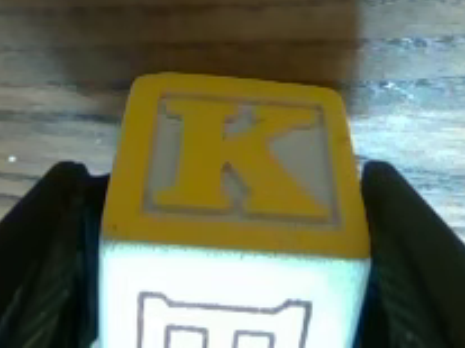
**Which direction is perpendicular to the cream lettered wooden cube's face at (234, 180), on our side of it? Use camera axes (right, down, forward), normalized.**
[0.07, -0.70, -0.71]

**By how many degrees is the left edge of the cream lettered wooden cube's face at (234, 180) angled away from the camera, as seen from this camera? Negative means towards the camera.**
-6

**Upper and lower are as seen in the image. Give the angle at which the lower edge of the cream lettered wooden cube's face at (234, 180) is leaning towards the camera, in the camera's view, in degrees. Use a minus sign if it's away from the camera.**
44

